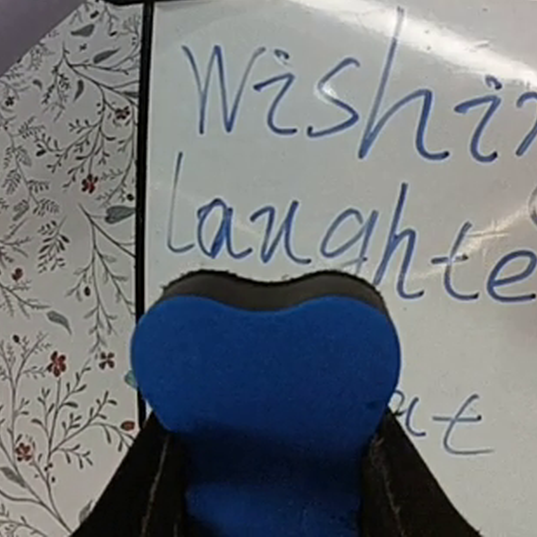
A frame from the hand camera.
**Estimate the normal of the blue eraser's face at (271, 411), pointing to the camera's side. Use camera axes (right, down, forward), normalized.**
x=-0.05, y=0.26, z=-0.97

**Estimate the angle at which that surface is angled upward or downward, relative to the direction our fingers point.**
25 degrees up

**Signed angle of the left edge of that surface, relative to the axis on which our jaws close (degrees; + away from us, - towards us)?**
3

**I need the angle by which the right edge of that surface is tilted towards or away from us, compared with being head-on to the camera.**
3 degrees towards

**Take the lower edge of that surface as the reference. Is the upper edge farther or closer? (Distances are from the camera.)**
closer

